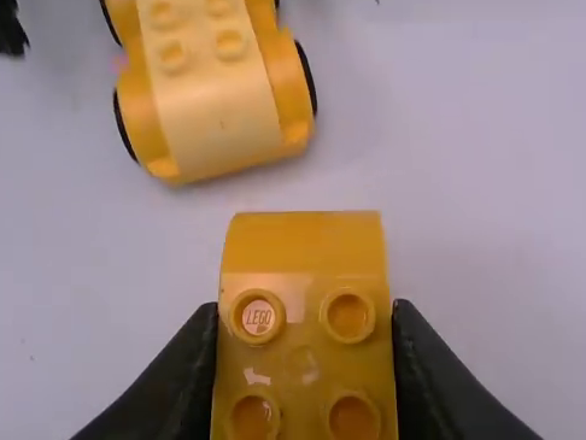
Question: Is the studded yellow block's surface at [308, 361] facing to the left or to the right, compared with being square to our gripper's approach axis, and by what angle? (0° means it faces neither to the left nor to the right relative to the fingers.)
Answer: left by 1°

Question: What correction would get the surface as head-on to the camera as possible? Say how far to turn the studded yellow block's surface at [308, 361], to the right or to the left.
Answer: turn it right by 1°

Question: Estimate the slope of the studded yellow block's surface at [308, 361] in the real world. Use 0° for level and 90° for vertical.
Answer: 5°

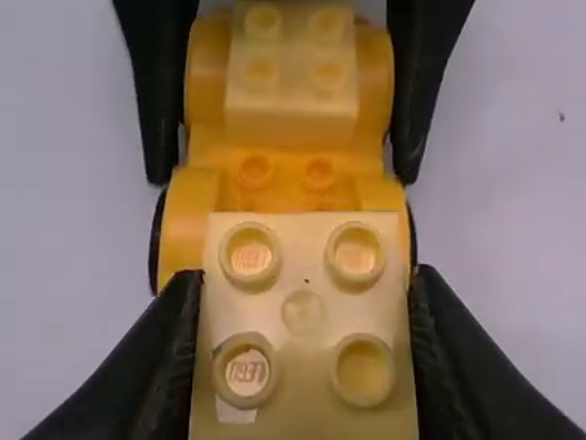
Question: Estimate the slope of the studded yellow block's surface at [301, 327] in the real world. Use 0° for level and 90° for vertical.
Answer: 4°

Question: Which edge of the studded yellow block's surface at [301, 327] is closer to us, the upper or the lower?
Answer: lower

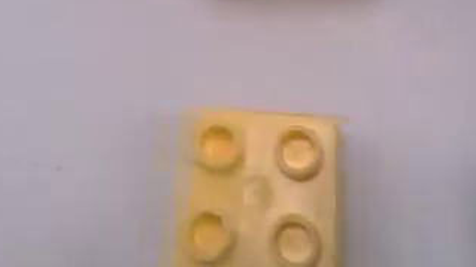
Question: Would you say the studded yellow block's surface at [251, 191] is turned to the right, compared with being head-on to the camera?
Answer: no

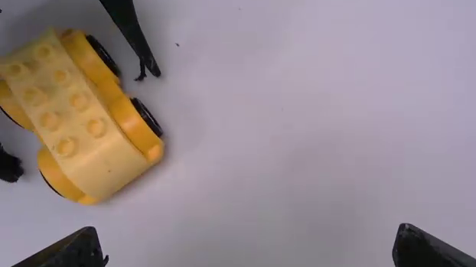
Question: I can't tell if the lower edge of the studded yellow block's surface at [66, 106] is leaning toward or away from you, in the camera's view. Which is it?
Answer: toward

